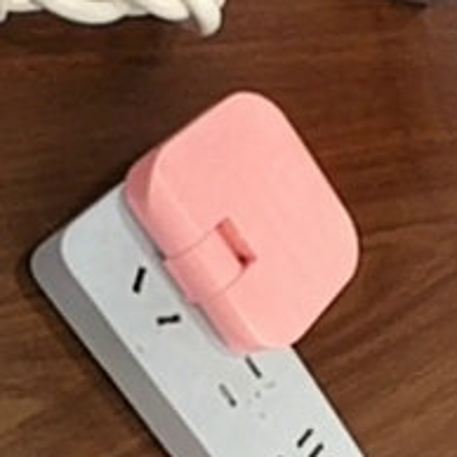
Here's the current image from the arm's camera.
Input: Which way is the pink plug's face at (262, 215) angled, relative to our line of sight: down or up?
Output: up
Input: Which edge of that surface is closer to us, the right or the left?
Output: left
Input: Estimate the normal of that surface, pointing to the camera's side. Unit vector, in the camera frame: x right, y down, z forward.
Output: (0.58, -0.21, -0.78)
